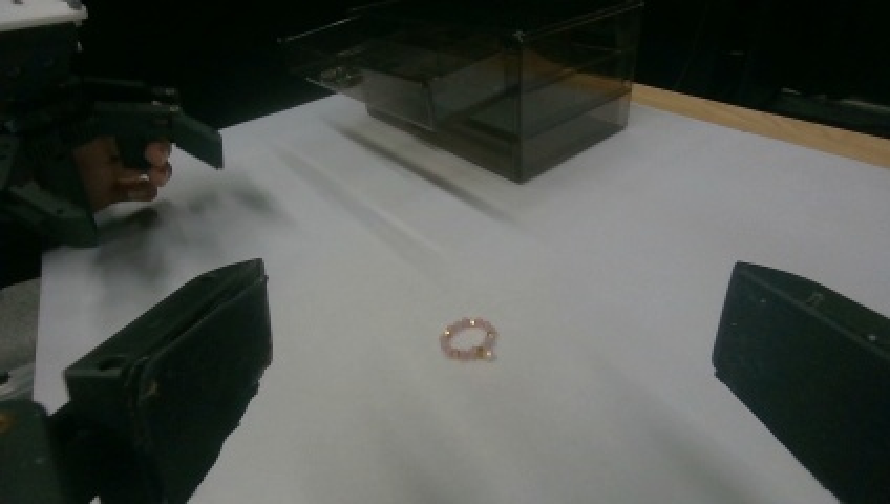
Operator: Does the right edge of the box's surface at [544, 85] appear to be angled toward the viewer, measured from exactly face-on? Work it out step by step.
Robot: Normal (right, down, forward): [0.60, 0.43, -0.67]
Result: no
